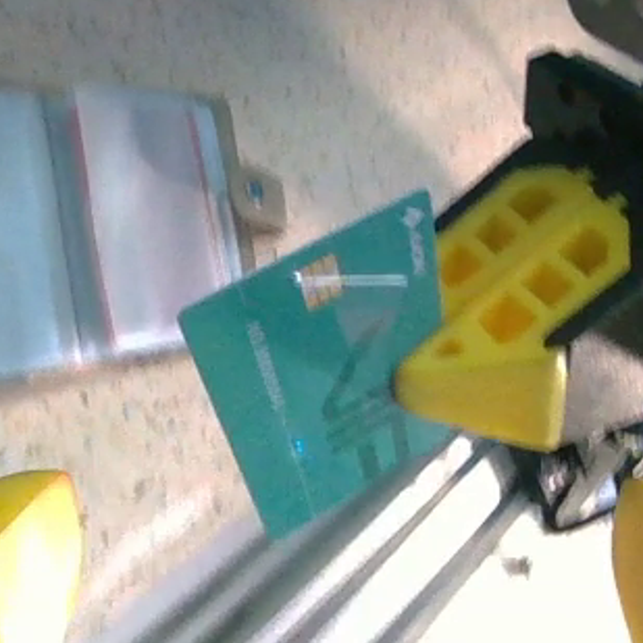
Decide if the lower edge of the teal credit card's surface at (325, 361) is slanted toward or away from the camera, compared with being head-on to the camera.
away from the camera
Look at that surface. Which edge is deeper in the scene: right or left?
the right edge
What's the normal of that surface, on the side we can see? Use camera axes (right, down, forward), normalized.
[0.47, 0.58, -0.67]
